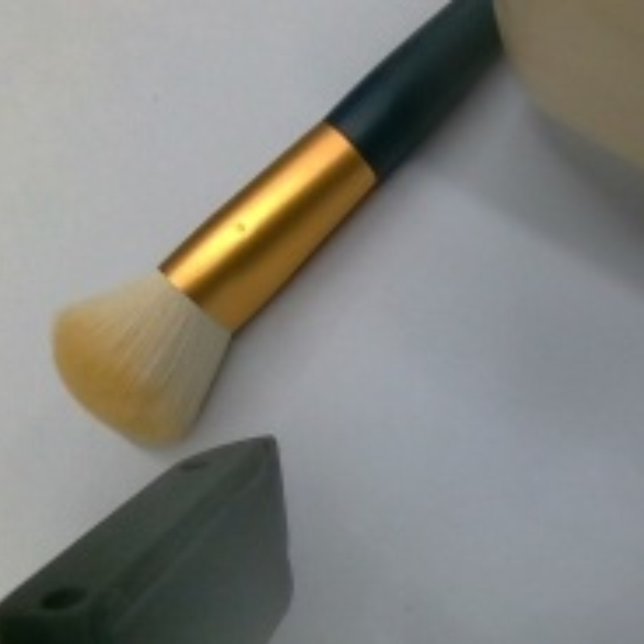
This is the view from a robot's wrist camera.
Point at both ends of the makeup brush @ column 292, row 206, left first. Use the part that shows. column 84, row 407 and column 495, row 11
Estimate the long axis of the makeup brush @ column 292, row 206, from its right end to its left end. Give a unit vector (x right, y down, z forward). (-0.69, 0.72, -0.08)
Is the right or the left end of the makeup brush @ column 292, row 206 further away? right
